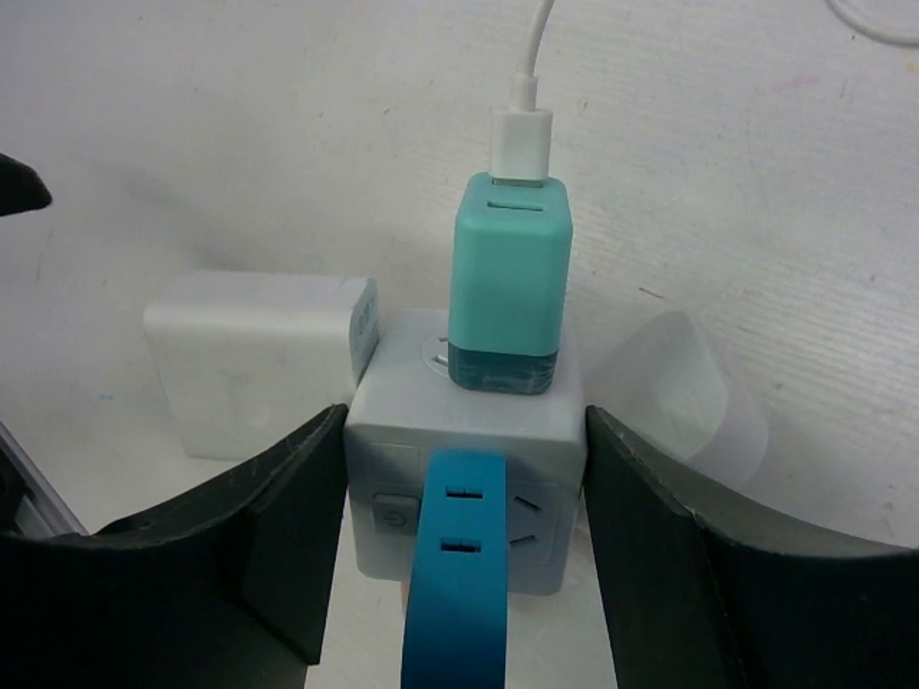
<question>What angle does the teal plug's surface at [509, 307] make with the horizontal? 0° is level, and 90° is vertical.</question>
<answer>42 degrees</answer>
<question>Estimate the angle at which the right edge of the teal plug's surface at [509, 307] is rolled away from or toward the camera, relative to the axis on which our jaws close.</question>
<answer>toward by 5 degrees</answer>
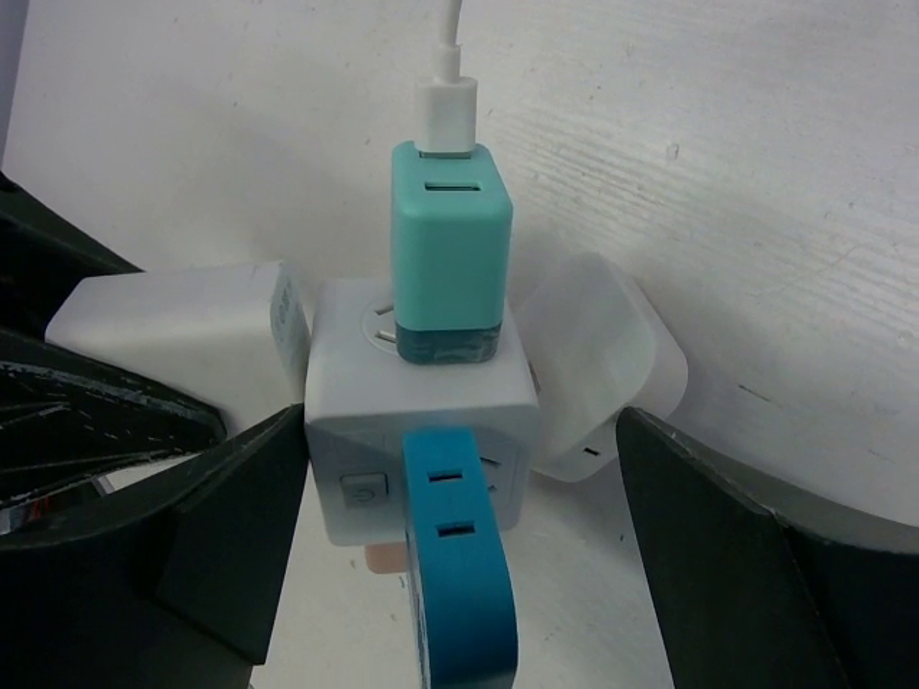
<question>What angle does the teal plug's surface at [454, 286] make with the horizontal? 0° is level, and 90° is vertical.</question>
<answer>54 degrees</answer>
